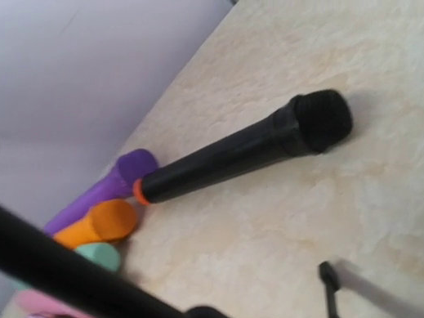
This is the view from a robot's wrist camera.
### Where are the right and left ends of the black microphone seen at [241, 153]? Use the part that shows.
[349, 109] and [135, 197]

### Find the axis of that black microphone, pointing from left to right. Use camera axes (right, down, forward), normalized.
x=0.70, y=-0.31, z=-0.64

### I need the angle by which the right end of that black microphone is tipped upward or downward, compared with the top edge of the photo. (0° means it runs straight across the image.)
23 deg upward

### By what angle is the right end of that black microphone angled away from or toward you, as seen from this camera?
39 deg toward me

